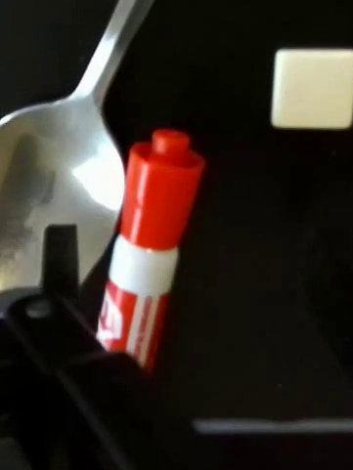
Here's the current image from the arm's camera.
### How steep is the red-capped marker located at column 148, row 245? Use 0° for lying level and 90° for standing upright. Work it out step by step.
Ends: lower column 121, row 362; upper column 174, row 130
Axis, upper to lower (right, down, forward): x=-0.22, y=0.90, z=0.38
Up: x=-0.03, y=0.42, z=-0.91
Result: 2°.

